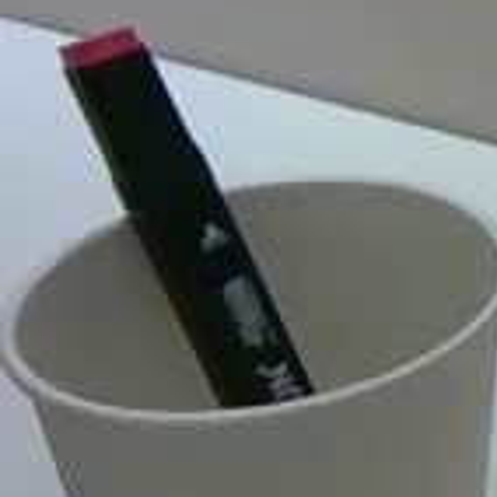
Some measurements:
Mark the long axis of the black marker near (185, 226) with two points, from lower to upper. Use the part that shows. (271, 410) and (96, 37)
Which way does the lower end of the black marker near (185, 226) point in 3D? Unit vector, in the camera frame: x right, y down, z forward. x=0.39, y=0.92, z=0.07
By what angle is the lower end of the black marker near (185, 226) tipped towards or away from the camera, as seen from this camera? 3 degrees away.
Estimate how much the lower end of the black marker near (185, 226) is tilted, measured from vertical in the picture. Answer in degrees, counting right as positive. 25
